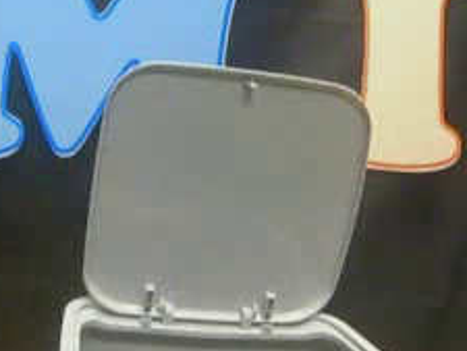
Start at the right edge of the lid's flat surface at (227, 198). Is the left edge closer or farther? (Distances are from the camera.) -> Closer.
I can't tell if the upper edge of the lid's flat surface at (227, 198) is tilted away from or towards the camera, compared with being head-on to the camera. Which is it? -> Towards the camera.
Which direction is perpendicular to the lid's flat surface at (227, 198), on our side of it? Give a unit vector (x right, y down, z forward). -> (0.29, 0.19, -0.94)
